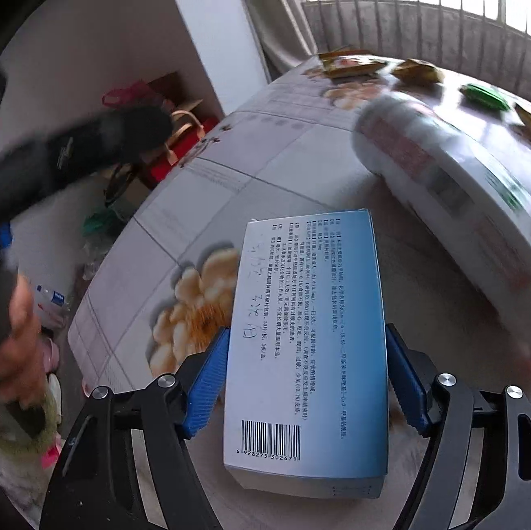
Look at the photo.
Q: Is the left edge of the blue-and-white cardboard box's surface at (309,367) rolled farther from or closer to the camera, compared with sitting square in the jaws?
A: Farther from the camera
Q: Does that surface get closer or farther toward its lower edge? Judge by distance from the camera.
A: Closer
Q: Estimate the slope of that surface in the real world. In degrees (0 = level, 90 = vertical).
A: 6 degrees
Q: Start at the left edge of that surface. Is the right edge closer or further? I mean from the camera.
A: Closer
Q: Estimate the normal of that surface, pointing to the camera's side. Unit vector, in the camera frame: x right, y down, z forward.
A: (-0.33, -0.53, -0.78)
